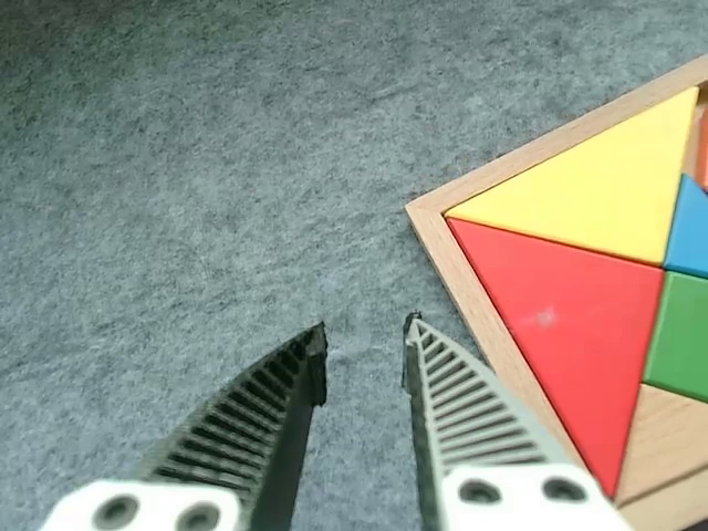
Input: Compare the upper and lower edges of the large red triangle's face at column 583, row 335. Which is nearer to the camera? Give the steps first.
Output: Normal (right, down, forward): x=-0.26, y=-0.35, z=-0.90
Result: The lower edge
